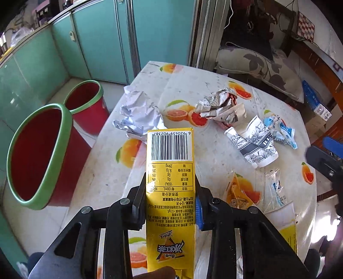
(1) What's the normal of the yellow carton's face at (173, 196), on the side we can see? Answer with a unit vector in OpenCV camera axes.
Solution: [0.00, -0.34, -0.94]
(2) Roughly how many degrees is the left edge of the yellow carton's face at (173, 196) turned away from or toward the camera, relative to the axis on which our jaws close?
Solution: 2° away
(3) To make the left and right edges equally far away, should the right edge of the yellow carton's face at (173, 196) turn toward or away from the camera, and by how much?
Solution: Turn it 1° toward the camera
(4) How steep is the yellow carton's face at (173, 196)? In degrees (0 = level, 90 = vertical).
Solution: 9°
